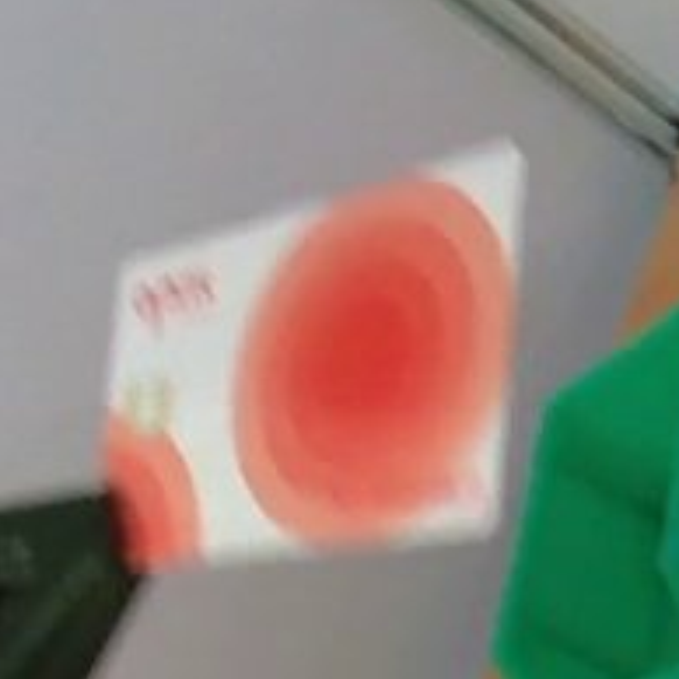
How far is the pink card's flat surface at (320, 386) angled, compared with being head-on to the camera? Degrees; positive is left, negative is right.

44

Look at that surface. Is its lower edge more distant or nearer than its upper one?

Nearer

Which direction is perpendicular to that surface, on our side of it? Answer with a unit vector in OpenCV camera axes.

x=-0.65, y=-0.32, z=-0.69

